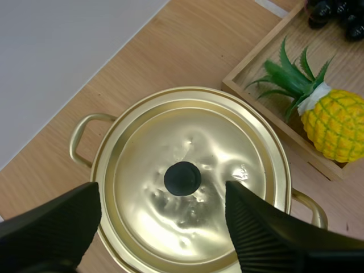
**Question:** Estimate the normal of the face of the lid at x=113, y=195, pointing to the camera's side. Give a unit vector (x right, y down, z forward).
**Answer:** (-0.17, -0.20, -0.97)

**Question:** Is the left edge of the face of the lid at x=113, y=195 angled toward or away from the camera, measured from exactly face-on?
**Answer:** away

